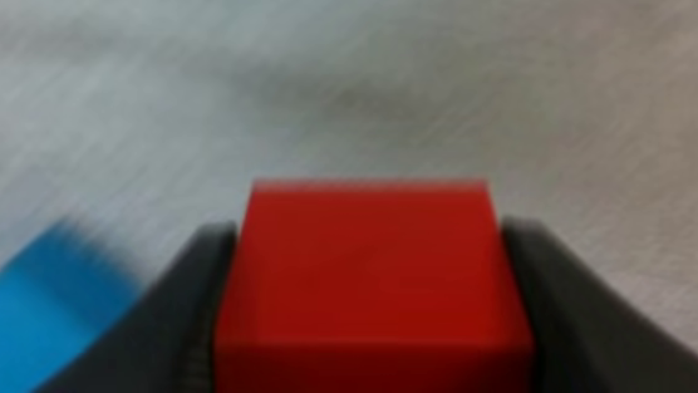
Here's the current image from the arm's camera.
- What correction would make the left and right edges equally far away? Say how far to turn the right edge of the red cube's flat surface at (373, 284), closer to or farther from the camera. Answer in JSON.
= {"turn": "closer", "degrees": 4}
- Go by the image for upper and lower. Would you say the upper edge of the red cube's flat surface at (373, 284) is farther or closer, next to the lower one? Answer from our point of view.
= Farther
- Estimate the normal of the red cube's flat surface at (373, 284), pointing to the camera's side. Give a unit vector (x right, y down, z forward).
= x=0.03, y=-0.80, z=-0.60
